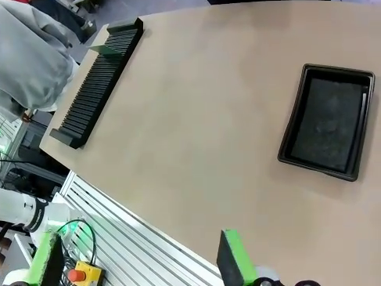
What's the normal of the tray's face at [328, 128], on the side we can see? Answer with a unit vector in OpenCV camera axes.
x=-0.53, y=-0.39, z=-0.75

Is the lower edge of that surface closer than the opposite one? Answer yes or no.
Yes

